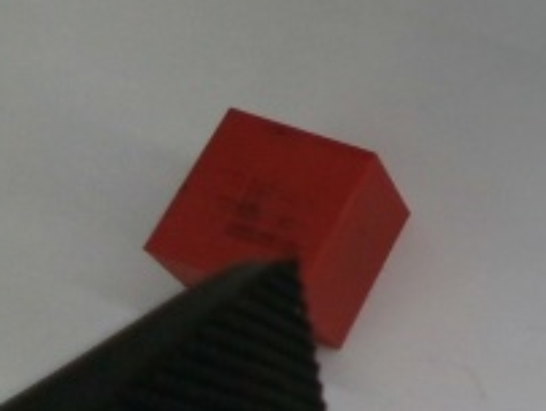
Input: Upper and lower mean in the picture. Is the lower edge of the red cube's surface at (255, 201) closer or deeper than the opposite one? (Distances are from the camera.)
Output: closer
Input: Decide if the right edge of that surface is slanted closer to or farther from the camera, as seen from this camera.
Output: closer
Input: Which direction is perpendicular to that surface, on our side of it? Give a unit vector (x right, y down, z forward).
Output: x=-0.27, y=-0.35, z=-0.90
